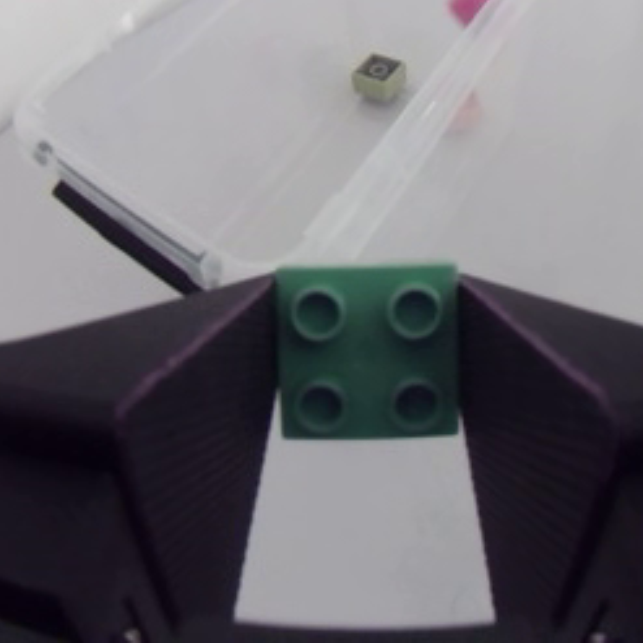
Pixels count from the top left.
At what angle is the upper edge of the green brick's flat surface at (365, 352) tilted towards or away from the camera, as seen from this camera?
12° towards the camera
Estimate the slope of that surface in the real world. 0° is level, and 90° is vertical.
33°
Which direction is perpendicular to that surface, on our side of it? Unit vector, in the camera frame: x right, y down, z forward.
[-0.09, 0.16, -0.98]
